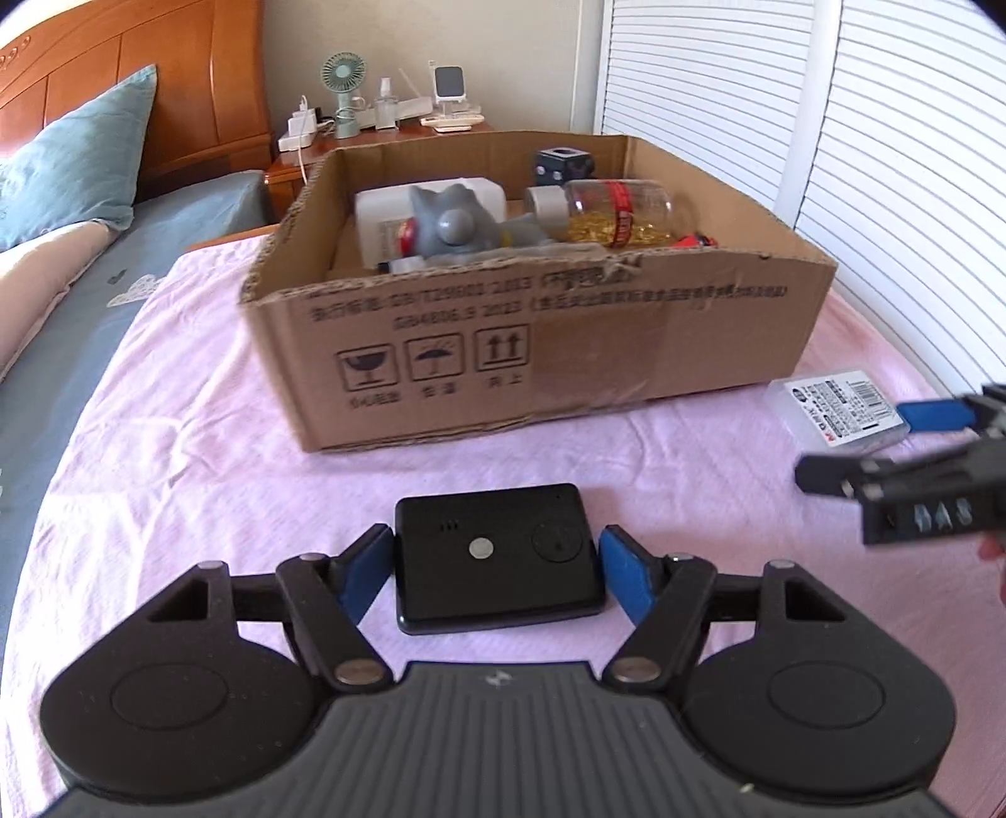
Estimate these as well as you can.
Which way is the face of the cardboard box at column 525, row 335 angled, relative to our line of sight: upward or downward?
Downward
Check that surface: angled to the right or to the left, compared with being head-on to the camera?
To the right
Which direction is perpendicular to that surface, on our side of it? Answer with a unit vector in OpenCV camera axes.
x=0.21, y=0.69, z=-0.69
